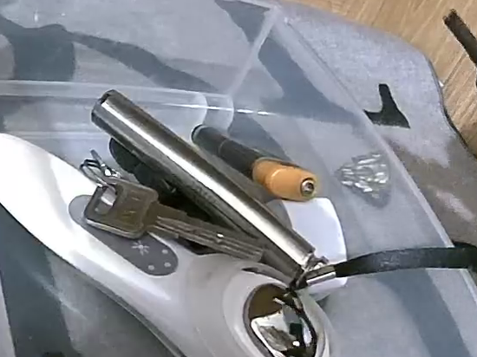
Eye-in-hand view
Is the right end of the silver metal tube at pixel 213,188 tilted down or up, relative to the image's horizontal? down
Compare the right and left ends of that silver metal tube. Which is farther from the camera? left
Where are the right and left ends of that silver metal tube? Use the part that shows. 324,281 and 96,101
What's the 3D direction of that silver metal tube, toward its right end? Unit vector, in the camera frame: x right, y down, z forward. [0.79, 0.59, -0.17]
